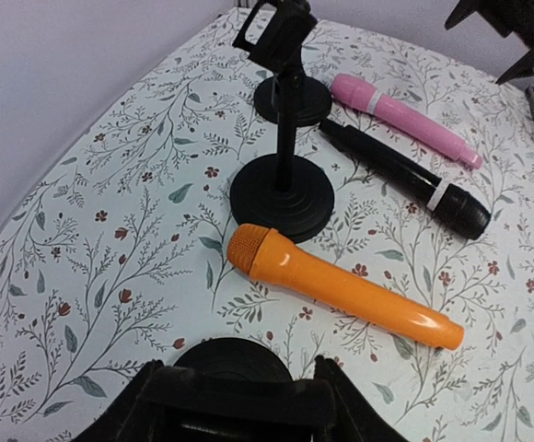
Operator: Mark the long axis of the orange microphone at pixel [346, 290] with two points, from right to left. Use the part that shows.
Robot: [462, 341] and [231, 238]
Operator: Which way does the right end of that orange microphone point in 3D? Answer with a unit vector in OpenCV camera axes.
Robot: x=0.90, y=0.40, z=-0.15
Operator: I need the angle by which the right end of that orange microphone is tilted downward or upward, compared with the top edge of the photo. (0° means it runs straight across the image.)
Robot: 24 deg downward
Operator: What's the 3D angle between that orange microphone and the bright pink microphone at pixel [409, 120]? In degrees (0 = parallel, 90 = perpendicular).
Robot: 10 deg
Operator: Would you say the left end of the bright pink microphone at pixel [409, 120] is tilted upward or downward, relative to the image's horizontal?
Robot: upward
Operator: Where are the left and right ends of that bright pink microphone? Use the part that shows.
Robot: [333, 82] and [481, 164]
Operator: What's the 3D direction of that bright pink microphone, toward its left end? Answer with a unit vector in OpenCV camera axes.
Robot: x=-0.82, y=-0.52, z=0.25
